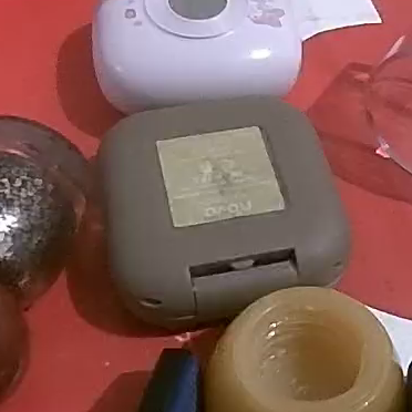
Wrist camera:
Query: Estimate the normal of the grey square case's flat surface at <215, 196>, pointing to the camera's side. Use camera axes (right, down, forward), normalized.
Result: (0.01, -0.57, -0.82)
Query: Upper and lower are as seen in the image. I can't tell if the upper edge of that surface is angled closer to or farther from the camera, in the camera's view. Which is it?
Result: farther
